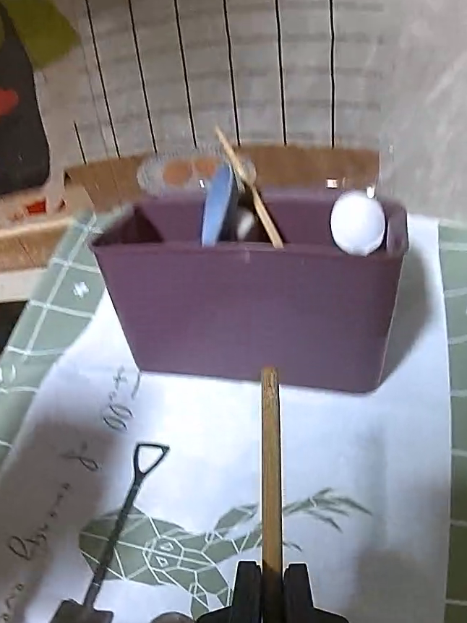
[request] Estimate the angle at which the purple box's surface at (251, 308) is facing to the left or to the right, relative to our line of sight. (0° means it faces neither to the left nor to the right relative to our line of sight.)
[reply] 17° left.
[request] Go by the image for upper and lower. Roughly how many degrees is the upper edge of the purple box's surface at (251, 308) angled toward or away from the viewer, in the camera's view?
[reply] 36° toward.
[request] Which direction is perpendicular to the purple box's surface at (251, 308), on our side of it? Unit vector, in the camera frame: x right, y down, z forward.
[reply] (-0.26, 0.58, -0.77)
